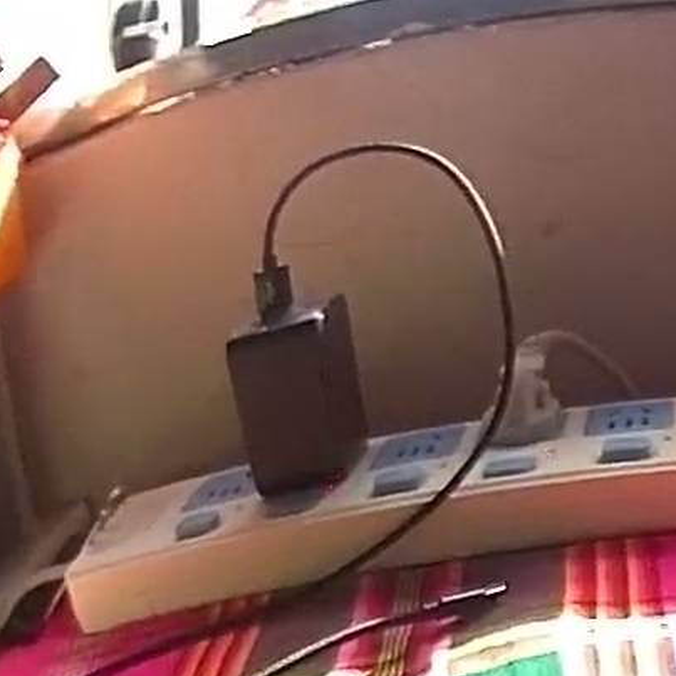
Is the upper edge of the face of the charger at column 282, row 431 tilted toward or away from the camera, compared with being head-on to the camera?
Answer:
Toward
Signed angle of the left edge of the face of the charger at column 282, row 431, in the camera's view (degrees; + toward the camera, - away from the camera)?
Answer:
-14
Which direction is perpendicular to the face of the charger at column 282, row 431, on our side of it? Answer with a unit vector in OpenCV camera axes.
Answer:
(-0.20, 0.29, -0.94)
